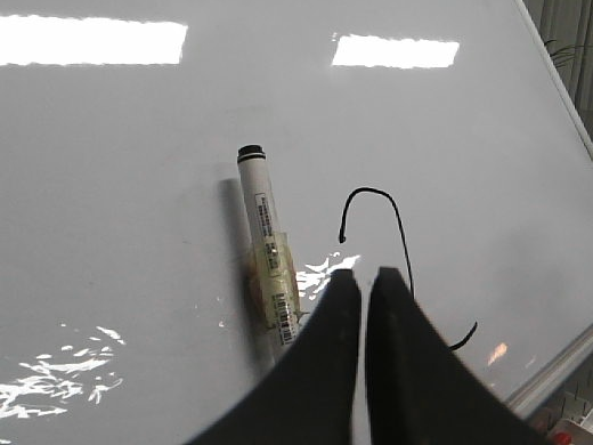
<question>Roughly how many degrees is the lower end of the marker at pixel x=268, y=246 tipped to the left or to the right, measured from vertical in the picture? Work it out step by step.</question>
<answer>Ends: lower x=291, y=352; upper x=246, y=145
Result: right by 12 degrees</answer>
